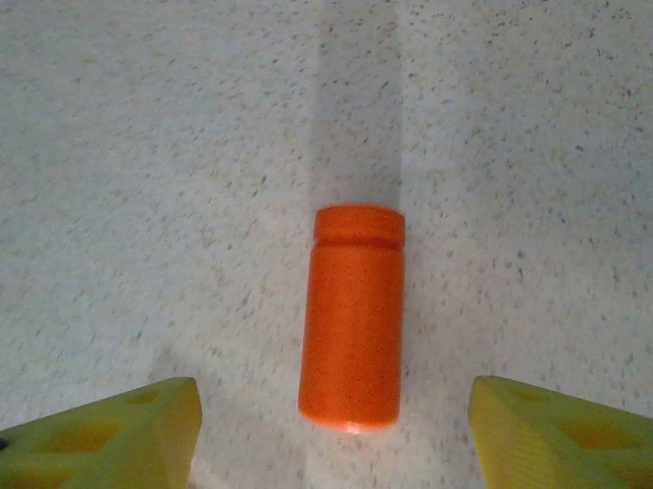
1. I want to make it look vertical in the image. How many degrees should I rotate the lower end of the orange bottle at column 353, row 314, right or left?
Turn it 5° right
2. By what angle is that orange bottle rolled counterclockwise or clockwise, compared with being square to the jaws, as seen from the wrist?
7° clockwise
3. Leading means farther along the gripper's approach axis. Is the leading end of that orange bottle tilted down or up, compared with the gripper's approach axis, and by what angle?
55° up
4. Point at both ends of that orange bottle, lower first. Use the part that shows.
column 343, row 431 and column 362, row 205
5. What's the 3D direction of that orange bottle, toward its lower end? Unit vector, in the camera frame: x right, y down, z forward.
(-0.09, 0.98, -0.16)
